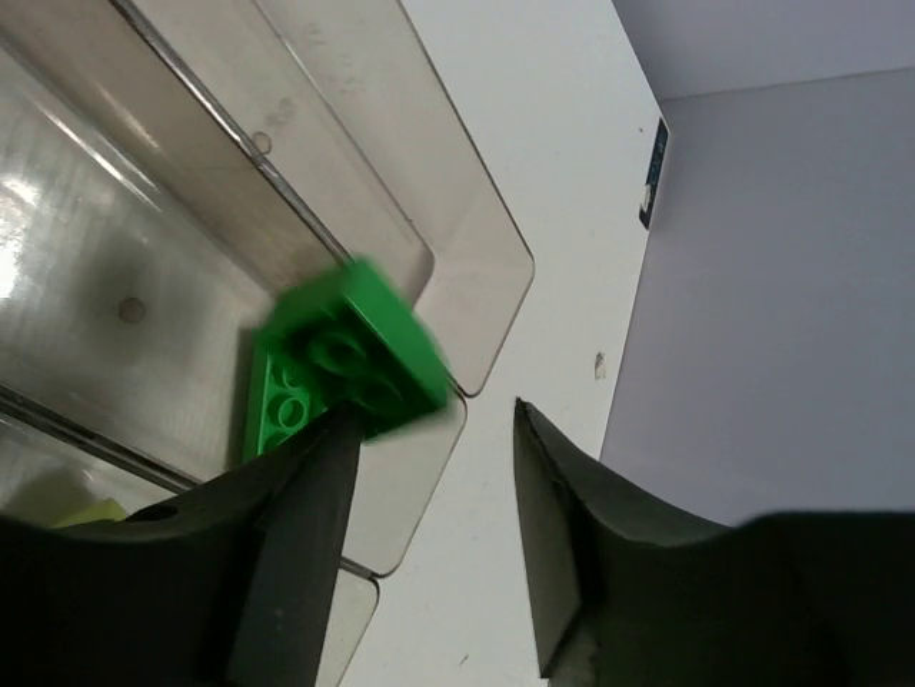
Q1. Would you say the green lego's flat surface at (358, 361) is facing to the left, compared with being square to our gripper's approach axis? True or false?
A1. True.

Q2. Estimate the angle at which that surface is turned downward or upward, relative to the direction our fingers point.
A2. 14° up.

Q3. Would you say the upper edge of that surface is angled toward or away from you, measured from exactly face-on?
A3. Toward.

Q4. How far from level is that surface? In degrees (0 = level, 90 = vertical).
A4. 69°.

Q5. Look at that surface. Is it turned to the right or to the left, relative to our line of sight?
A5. Left.

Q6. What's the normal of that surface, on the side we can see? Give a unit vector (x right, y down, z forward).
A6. [-0.23, 0.57, -0.79]

